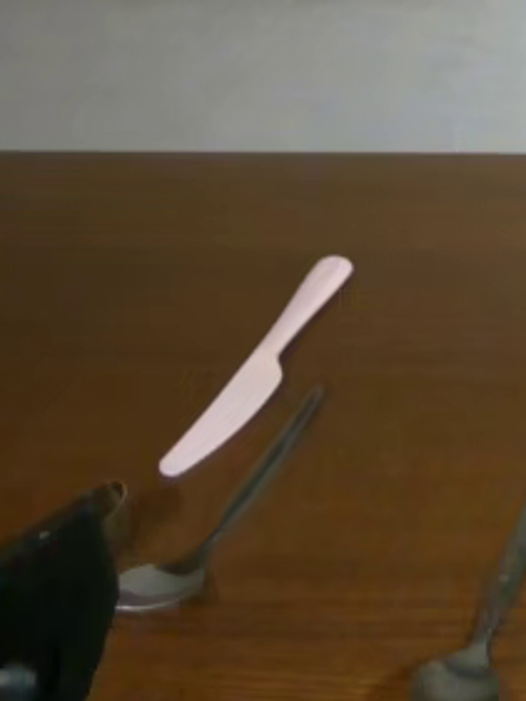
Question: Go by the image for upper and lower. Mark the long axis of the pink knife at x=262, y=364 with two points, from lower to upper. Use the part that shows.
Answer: x=176, y=482 and x=341, y=256

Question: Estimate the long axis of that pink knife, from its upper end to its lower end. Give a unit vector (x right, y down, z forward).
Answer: (-0.43, 0.60, -0.67)

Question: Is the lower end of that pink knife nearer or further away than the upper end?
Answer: nearer

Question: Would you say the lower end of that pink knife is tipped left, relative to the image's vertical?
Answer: yes

